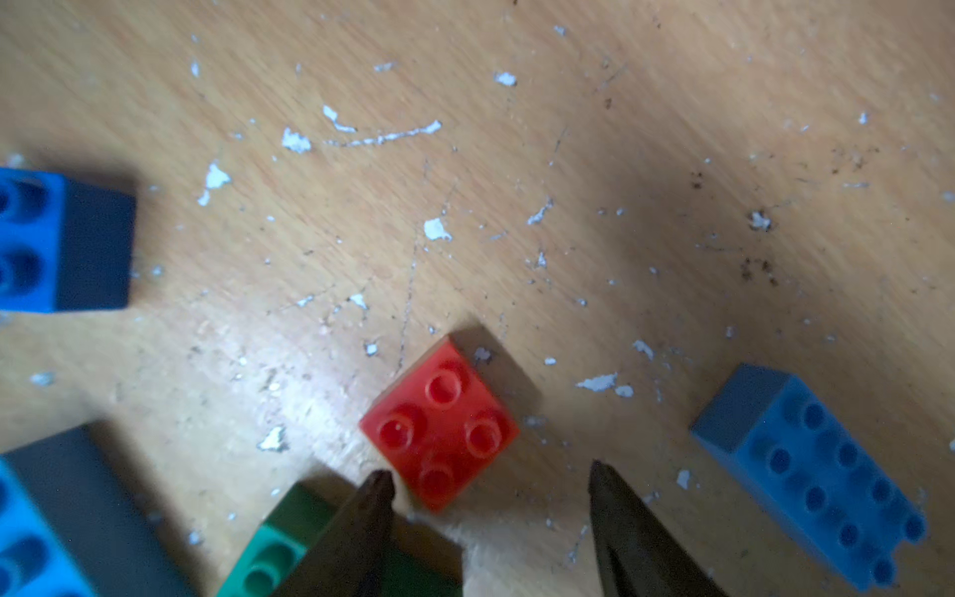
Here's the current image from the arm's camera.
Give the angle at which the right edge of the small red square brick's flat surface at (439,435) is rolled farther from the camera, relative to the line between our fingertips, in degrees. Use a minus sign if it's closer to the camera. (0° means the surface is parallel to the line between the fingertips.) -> 5
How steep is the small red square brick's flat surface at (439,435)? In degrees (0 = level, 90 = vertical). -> 4°.
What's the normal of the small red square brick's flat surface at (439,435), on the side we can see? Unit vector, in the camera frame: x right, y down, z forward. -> [0.06, -0.04, -1.00]
